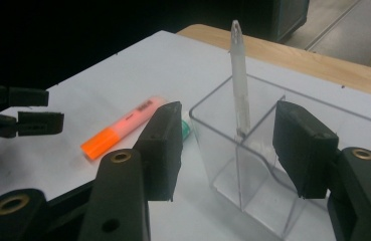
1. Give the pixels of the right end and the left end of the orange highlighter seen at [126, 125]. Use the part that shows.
[162, 98] and [85, 155]
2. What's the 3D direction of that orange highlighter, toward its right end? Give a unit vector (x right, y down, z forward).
x=0.69, y=-0.60, z=0.39
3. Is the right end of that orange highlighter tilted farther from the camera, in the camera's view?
Yes.
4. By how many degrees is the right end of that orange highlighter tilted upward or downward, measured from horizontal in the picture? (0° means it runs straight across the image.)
Upward by 37°.
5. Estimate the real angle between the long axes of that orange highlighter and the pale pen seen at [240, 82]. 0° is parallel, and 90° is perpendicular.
68°.
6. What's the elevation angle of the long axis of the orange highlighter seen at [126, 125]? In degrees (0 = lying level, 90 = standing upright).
1°.
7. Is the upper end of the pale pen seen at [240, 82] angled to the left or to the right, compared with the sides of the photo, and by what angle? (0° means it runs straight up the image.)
To the left by 4°.
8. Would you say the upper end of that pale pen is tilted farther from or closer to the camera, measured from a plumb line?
Farther from the camera.
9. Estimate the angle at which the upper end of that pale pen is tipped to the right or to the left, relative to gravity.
To the left by 3°.
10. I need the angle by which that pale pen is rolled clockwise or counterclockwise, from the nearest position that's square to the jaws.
Counterclockwise by 7°.
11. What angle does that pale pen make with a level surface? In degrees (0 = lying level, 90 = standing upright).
61°.
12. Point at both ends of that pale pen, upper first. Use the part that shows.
[235, 20] and [244, 139]
